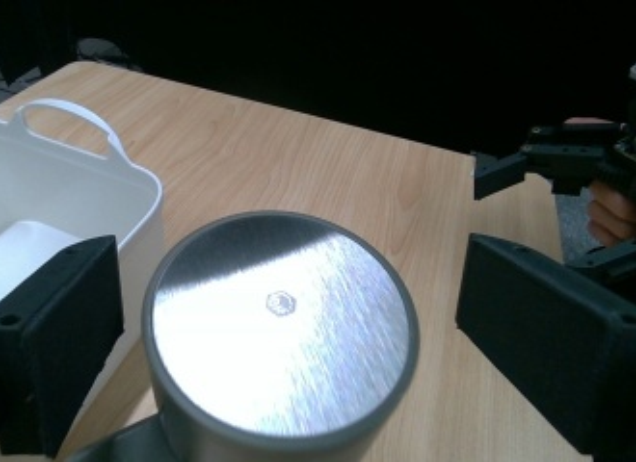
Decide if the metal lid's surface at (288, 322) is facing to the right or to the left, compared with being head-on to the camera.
To the right
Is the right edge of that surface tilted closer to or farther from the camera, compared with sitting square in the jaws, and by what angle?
Farther from the camera by 3°
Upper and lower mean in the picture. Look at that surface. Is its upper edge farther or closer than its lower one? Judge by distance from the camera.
Farther
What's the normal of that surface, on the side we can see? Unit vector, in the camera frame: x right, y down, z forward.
[0.17, -0.69, -0.70]
